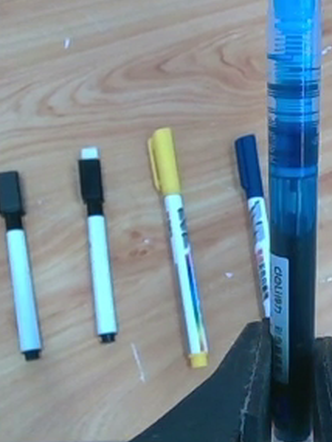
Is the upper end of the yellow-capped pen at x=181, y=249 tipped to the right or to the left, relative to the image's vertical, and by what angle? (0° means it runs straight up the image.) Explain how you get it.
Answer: Ends: upper x=158, y=129; lower x=203, y=366
Result: left by 11 degrees
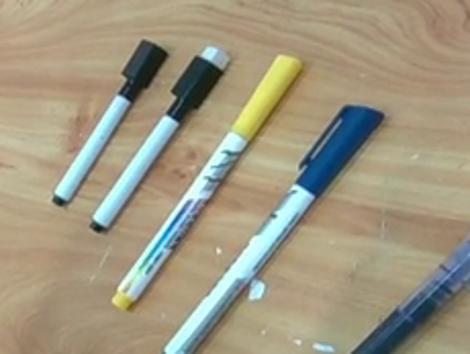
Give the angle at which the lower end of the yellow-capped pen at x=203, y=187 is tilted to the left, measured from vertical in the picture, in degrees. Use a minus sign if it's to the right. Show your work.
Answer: Ends: lower x=118, y=308; upper x=294, y=57
Result: 35
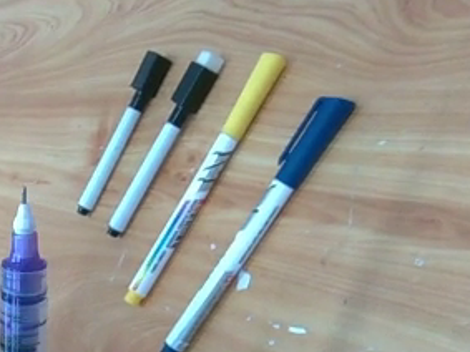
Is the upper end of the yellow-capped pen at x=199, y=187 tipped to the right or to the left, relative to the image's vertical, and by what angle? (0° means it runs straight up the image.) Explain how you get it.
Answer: Ends: upper x=278, y=54; lower x=130, y=304
Result: right by 31 degrees
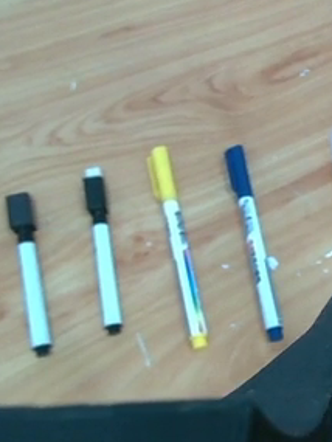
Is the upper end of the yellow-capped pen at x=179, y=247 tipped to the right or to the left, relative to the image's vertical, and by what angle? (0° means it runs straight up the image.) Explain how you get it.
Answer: Ends: upper x=156, y=146; lower x=203, y=347
Result: left by 13 degrees
